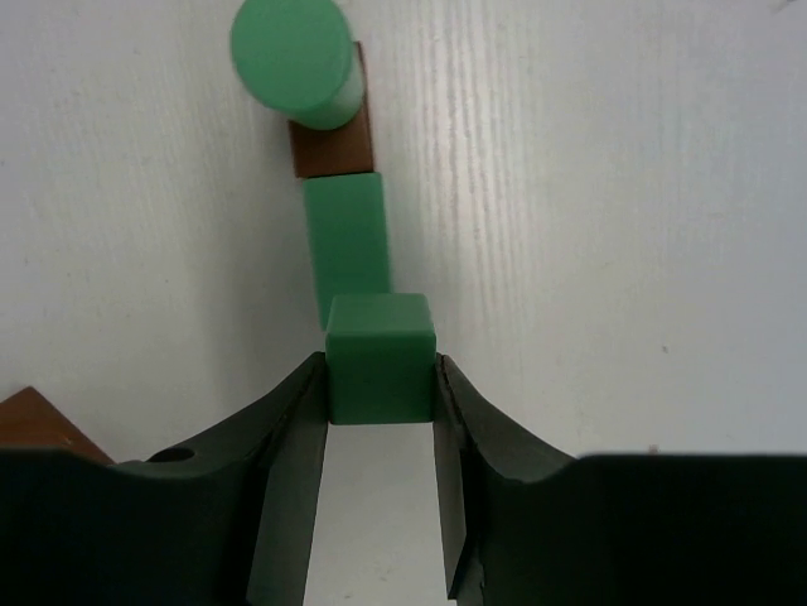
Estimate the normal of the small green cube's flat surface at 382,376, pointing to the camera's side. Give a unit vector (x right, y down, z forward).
x=0.10, y=0.32, z=-0.94

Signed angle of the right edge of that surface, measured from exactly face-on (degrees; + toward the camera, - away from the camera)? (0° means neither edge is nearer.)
-4

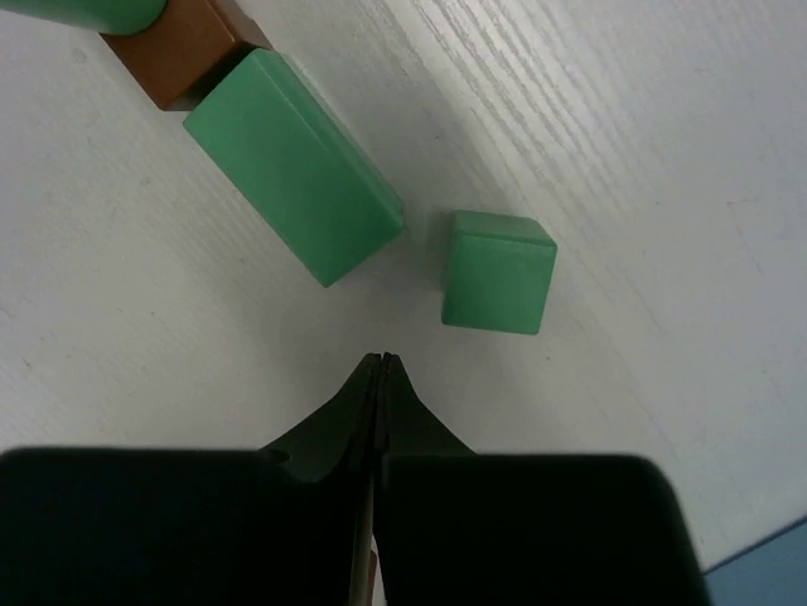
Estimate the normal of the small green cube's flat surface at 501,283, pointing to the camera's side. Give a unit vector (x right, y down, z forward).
x=-0.07, y=0.37, z=-0.93

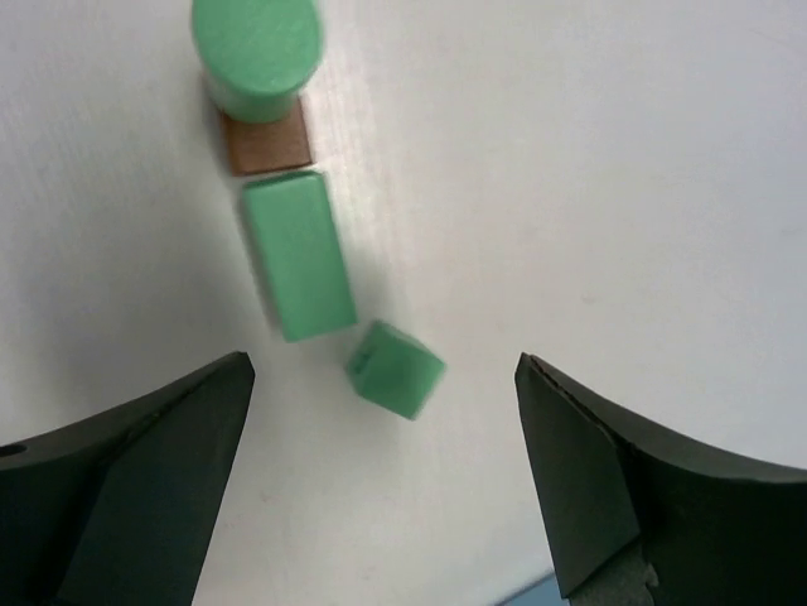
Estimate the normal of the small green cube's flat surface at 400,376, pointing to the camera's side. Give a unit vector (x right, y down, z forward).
x=0.27, y=0.21, z=-0.94

